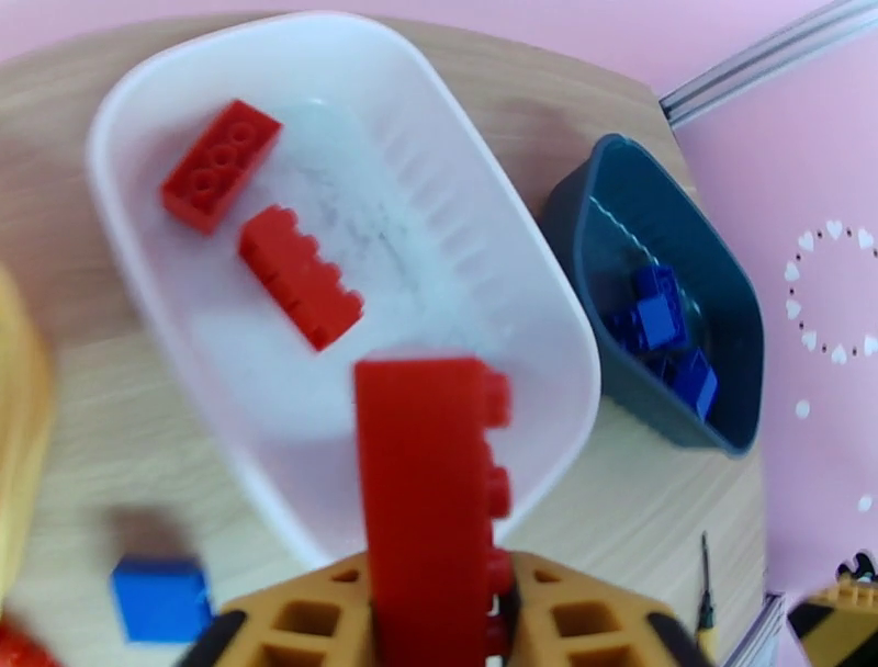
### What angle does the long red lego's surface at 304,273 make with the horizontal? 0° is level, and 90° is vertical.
2 deg

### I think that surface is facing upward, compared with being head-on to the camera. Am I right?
yes

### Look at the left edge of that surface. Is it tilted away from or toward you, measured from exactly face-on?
toward me

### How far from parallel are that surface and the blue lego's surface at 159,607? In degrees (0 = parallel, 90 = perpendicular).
2 deg

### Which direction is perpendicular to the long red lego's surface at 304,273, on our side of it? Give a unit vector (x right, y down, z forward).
[0.50, -0.20, -0.84]

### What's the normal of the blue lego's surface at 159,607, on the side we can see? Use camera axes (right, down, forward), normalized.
[0.48, -0.18, -0.86]

